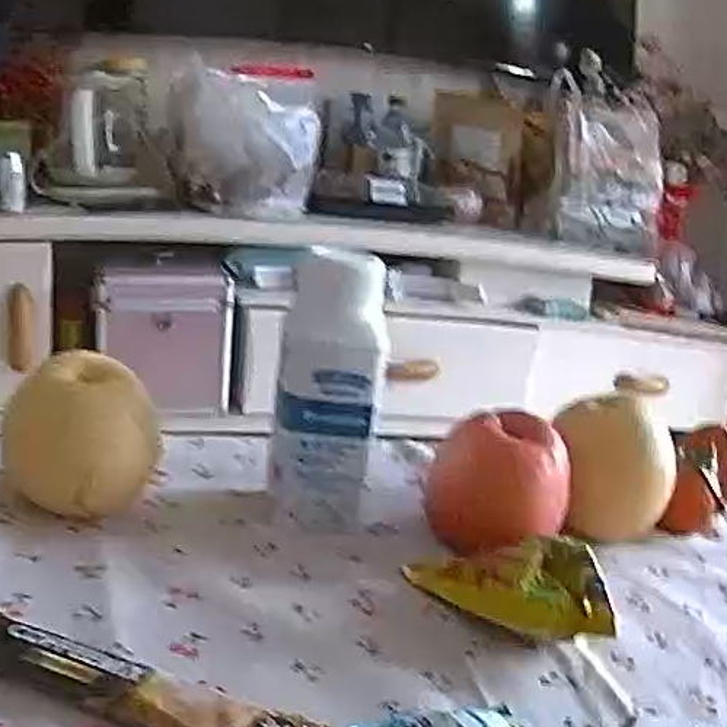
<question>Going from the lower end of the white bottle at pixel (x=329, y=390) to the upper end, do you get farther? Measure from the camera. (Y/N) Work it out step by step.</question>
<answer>Ends: upper (x=343, y=251); lower (x=311, y=529)
Axis, lower to upper (right, down, forward): [0.13, -0.97, -0.18]
Result: N</answer>
